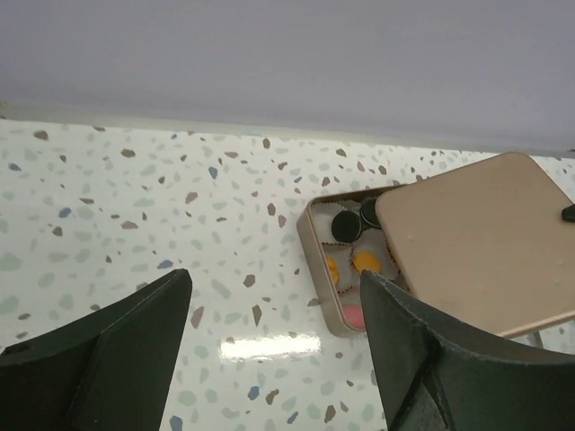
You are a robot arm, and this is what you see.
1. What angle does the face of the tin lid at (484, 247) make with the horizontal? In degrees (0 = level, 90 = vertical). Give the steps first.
Normal (right, down, forward): (-0.20, -0.52, -0.83)
Up: (0.22, -0.43, -0.87)
Result: 25°
